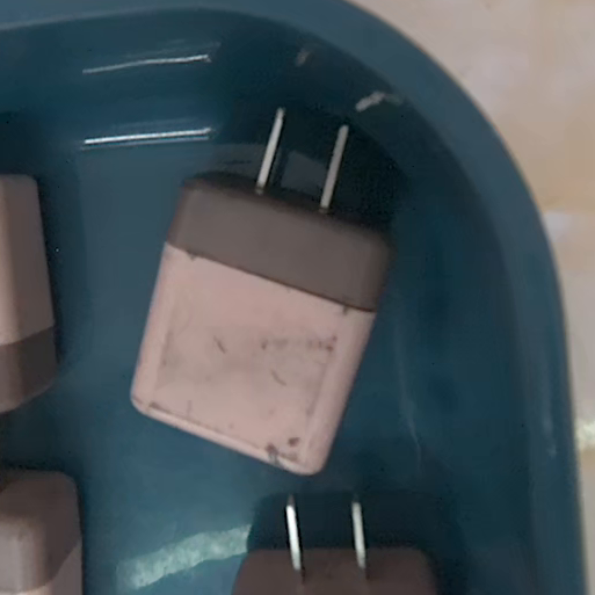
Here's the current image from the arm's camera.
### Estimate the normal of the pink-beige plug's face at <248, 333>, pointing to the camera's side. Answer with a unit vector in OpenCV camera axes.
x=-0.10, y=0.15, z=-0.98

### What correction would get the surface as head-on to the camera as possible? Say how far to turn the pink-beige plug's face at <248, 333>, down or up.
Turn it up by 11°

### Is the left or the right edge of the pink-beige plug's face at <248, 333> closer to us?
Right

